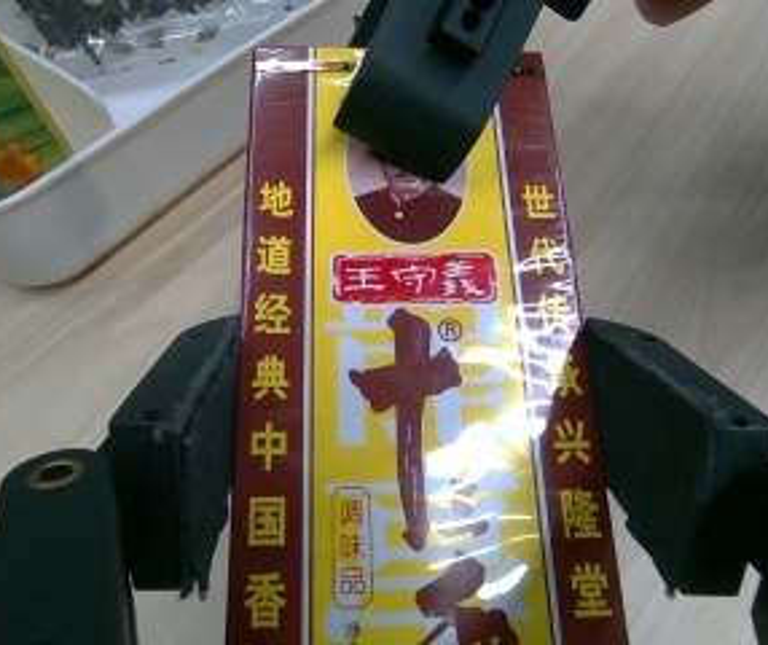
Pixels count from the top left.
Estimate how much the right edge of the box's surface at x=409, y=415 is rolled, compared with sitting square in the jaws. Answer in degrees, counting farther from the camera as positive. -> 4
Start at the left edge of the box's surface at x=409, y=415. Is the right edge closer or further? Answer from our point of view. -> Further
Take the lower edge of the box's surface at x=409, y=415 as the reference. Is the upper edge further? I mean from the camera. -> Yes
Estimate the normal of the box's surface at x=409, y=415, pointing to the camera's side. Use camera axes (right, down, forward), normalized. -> [0.10, -0.36, -0.93]
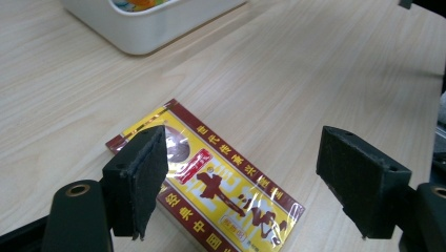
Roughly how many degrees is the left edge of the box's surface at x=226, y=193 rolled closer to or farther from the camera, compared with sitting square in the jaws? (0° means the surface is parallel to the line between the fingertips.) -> Closer by 9°
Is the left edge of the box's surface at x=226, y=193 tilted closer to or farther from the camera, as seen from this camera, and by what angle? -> Closer by 11°
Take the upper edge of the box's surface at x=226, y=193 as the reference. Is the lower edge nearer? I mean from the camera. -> Yes
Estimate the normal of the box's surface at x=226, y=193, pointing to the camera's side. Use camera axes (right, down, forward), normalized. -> [0.16, -0.56, -0.81]
